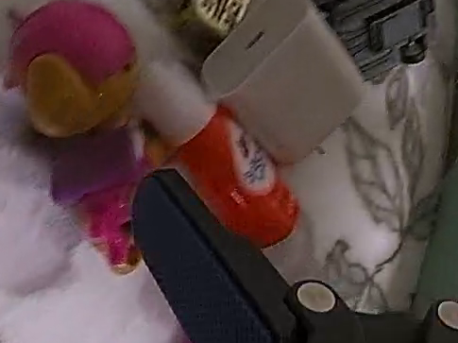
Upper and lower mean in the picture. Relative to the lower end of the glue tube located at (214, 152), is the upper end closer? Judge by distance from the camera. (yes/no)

yes

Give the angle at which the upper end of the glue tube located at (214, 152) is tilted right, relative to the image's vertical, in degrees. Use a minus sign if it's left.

-37

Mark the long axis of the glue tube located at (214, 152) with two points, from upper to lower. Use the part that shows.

(144, 65) and (280, 241)

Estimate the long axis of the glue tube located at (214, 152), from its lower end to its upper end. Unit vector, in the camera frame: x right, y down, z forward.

[-0.59, -0.72, -0.37]

